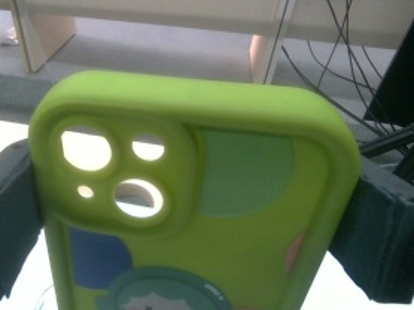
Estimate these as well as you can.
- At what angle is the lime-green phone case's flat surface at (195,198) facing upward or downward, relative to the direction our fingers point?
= Downward by 4°.
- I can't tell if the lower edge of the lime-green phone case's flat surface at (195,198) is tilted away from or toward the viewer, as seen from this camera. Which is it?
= Away from the viewer.
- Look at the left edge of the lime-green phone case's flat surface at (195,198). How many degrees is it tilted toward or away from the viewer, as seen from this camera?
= Toward the viewer by 1°.
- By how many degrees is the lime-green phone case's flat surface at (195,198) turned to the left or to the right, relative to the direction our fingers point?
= To the left by 8°.
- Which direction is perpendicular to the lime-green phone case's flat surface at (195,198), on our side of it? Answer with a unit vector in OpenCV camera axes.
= [0.05, 0.44, -0.90]
